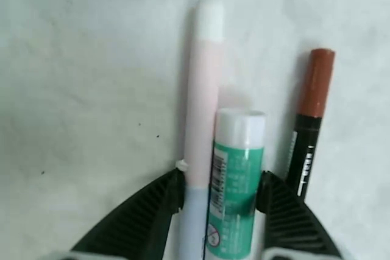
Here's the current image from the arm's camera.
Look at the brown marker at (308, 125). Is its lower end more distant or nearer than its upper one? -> More distant
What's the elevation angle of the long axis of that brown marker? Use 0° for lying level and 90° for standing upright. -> 1°
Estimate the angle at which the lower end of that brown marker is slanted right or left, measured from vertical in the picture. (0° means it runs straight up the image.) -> 11° left
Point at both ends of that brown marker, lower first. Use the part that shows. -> (294, 197) and (323, 48)
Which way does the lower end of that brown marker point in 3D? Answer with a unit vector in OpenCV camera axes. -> (-0.07, 0.96, 0.27)
